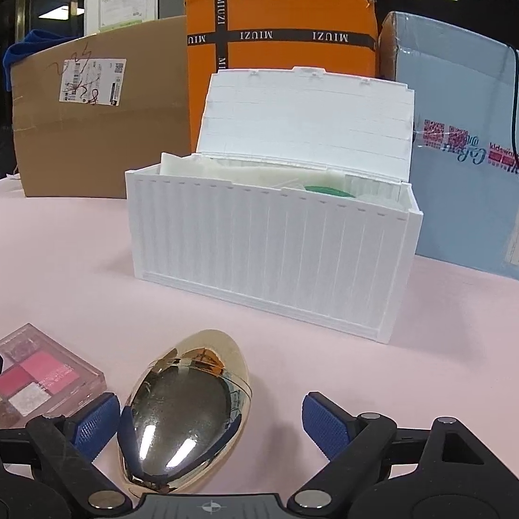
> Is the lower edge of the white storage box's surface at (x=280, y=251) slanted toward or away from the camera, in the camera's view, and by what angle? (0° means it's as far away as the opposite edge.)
away from the camera by 21 degrees
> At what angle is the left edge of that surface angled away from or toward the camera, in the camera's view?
away from the camera by 18 degrees
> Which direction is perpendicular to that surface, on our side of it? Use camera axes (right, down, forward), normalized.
x=-0.34, y=0.36, z=-0.87
